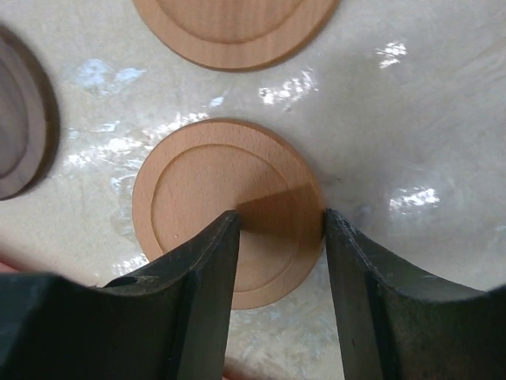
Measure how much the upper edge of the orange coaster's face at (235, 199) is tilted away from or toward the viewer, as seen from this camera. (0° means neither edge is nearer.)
toward the viewer by 16 deg

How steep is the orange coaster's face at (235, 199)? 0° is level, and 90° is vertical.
2 deg

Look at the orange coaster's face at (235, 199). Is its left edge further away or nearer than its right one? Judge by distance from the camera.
further away

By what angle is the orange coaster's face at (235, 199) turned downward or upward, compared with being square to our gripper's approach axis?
upward by 38 deg

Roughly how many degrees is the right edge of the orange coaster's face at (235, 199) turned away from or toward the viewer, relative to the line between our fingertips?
toward the viewer by 9 deg

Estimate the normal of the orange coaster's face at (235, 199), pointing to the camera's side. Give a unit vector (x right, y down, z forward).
x=-0.24, y=0.25, z=-0.94

